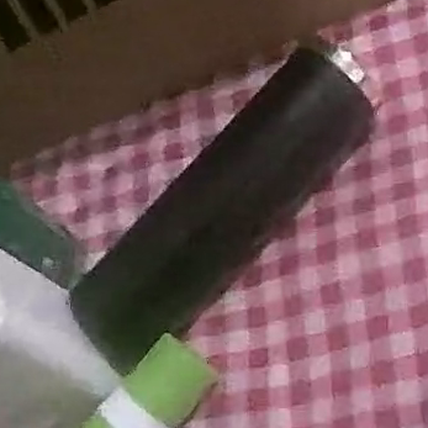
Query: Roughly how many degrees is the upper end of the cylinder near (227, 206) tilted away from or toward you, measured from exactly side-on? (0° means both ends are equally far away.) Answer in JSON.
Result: {"direction": "toward", "degrees": 1}
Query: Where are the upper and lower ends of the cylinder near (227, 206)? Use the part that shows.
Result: (358, 62) and (94, 348)
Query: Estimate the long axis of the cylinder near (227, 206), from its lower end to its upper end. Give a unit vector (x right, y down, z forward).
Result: [0.68, -0.73, -0.03]
